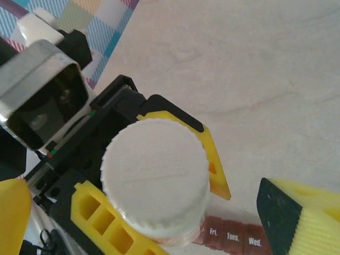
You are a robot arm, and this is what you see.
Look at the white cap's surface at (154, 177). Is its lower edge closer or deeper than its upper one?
Closer.

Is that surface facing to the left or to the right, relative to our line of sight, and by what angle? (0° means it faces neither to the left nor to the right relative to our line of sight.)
To the left by 5 degrees.

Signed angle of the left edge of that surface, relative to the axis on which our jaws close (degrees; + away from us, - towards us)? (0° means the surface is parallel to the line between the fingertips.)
6

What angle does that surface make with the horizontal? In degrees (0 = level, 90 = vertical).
37 degrees.

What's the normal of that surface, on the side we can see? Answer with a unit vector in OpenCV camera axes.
x=-0.03, y=-0.45, z=-0.89

